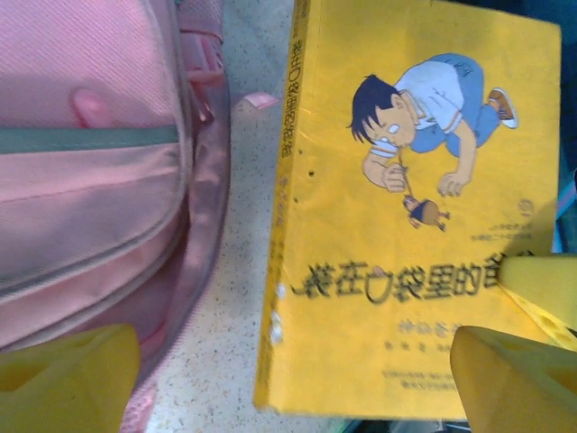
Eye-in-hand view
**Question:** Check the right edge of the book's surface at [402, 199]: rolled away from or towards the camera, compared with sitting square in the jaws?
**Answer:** away from the camera

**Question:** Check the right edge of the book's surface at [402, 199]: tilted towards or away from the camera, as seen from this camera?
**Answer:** away from the camera

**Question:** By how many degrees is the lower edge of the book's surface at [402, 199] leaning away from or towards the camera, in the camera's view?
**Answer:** towards the camera by 9 degrees

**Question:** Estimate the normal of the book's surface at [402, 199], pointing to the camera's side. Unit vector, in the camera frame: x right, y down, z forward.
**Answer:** [0.19, -0.09, -0.98]

